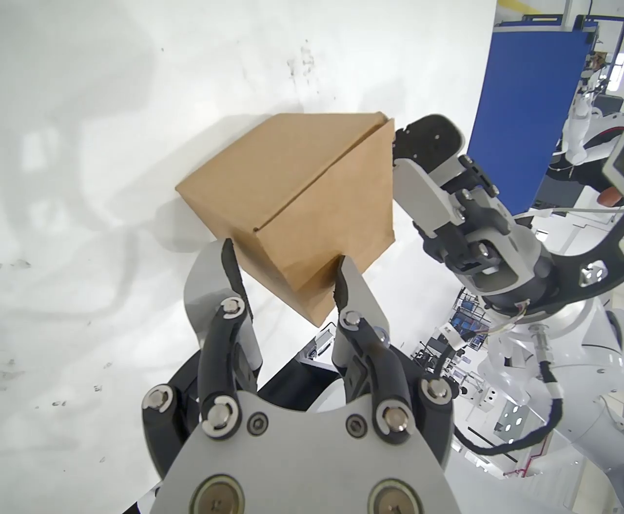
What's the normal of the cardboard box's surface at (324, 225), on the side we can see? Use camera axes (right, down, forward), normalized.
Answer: [0.67, 0.42, -0.62]
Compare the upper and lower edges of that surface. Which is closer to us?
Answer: upper
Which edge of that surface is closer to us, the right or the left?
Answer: left
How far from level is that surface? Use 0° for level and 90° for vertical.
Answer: 3 deg
